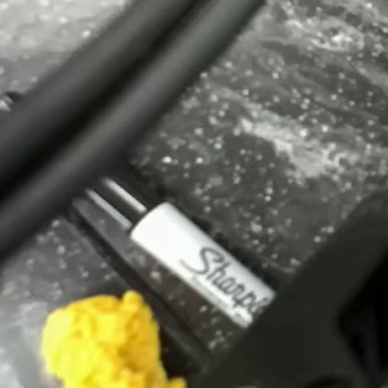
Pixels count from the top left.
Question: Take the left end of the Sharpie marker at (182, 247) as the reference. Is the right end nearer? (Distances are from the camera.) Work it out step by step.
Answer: Ends: right (261, 311); left (99, 179)
Axis, left to right (right, down, forward): x=0.72, y=0.65, z=-0.25
Result: Yes.

